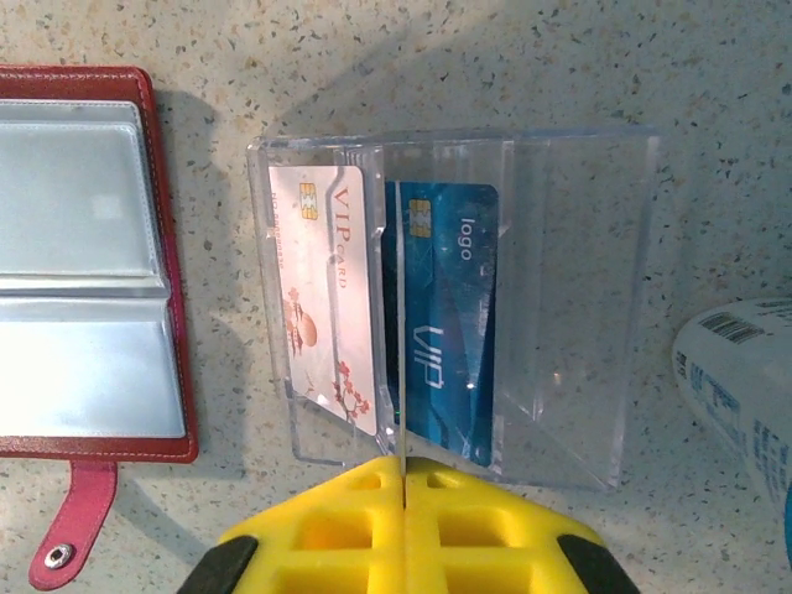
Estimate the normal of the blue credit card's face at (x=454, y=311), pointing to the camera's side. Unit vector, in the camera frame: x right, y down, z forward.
[-0.50, 0.27, -0.82]

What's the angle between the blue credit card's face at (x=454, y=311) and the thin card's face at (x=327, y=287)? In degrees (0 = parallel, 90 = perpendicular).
11 degrees

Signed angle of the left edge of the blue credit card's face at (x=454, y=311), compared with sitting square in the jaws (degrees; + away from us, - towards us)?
29

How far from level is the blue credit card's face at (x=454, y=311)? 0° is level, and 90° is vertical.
28 degrees

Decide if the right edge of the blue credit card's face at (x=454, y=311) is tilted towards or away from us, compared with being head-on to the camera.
Towards

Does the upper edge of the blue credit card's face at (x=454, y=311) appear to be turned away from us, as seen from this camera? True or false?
False

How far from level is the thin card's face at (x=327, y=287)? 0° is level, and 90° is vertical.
39 degrees

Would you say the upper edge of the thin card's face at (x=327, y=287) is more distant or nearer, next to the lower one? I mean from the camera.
Nearer

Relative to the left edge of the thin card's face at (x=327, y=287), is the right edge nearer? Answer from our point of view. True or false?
True

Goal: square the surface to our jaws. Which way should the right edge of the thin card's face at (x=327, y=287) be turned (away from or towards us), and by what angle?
Turn it away from us by 40 degrees

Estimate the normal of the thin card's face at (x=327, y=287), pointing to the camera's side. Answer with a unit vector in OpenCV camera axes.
[-0.65, 0.23, -0.73]

